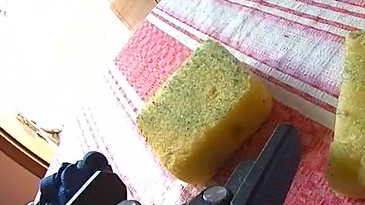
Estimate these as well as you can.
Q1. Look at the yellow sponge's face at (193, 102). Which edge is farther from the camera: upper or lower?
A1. upper

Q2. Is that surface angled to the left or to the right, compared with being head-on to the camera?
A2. left

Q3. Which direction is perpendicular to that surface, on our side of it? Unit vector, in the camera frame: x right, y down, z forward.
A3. (-0.62, -0.50, -0.60)

